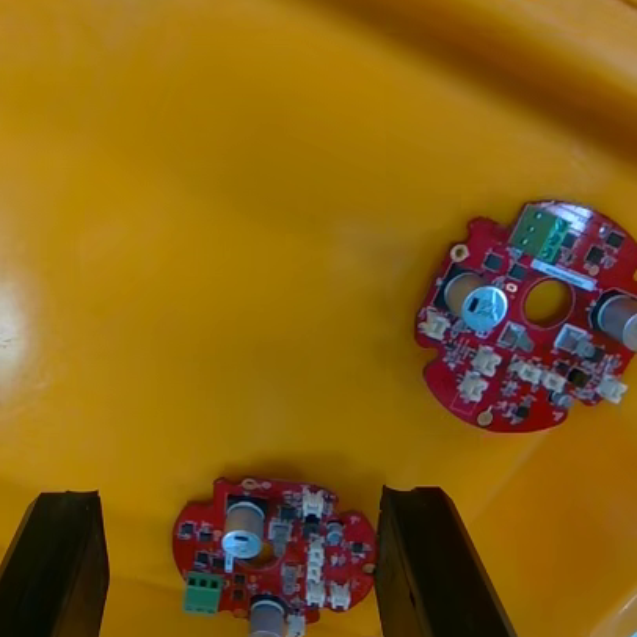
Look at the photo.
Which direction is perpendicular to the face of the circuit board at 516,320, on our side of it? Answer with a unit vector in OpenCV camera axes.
x=0.24, y=0.39, z=-0.89
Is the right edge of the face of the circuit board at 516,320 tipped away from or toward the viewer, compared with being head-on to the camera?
away
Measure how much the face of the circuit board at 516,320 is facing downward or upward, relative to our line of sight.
down by 26 degrees
